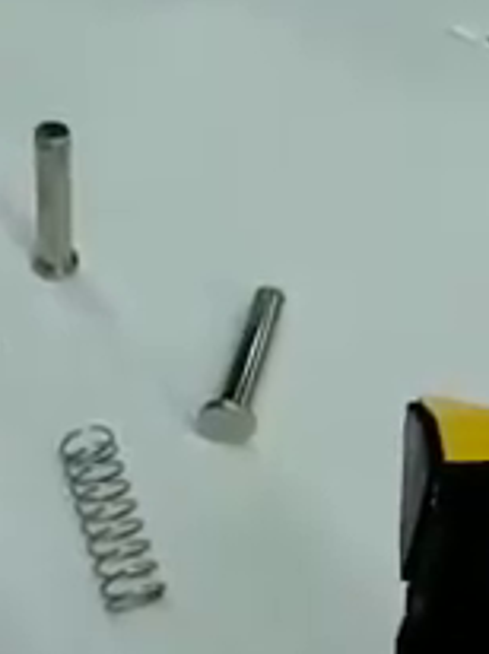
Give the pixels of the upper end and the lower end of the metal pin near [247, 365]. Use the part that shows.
[272, 287] and [219, 442]
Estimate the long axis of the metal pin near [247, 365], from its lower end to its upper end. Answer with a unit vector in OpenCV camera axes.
x=0.21, y=-0.63, z=0.74
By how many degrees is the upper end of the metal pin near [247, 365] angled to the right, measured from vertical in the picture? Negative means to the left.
19
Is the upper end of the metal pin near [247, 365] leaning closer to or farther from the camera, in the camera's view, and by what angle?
46 degrees farther from the camera
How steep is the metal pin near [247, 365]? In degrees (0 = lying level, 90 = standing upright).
5 degrees
